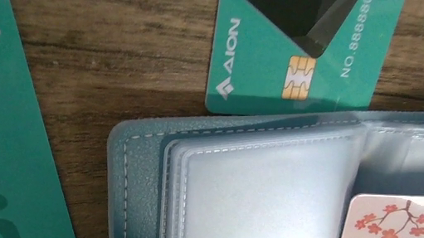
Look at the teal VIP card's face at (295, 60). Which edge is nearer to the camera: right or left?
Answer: The left edge
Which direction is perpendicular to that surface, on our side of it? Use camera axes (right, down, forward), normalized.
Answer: [0.41, 0.21, -0.89]
